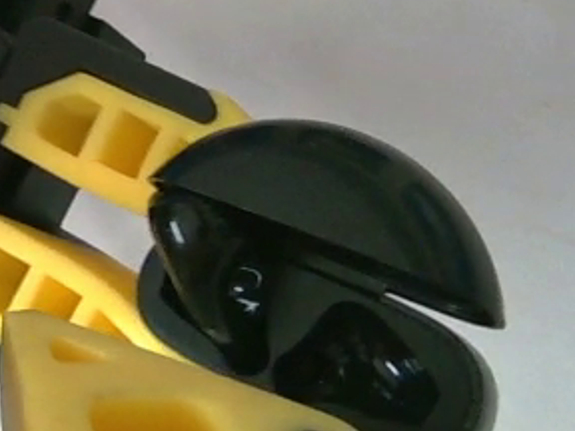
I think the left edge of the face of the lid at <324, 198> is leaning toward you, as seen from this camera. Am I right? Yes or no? No.
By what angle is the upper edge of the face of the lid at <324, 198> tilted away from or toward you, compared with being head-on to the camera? 8° away from me.
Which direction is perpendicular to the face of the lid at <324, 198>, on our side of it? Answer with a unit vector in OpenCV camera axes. x=-0.19, y=-0.11, z=-0.98
